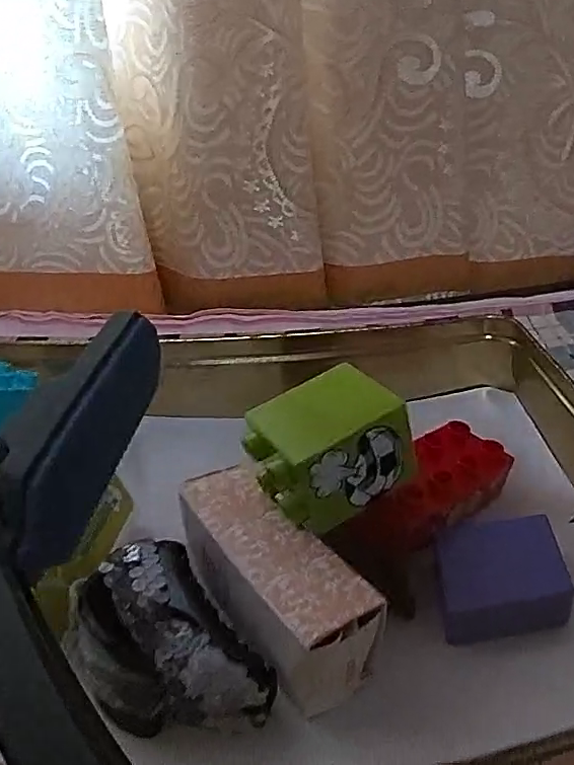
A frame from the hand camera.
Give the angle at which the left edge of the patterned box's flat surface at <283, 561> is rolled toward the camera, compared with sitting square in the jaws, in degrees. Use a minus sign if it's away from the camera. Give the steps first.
Normal (right, down, forward): x=-0.09, y=-0.85, z=-0.53
Line between the fingertips: x=0.99, y=0.03, z=-0.15
Result: -2
